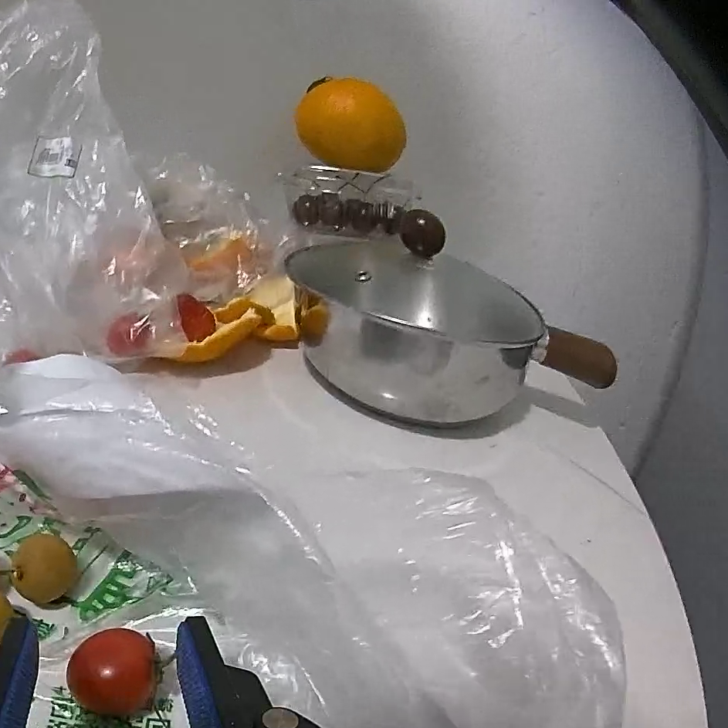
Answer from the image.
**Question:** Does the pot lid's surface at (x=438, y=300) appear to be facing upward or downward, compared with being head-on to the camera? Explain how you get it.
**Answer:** Normal (right, down, forward): (0.33, -0.40, -0.85)
Result: Up

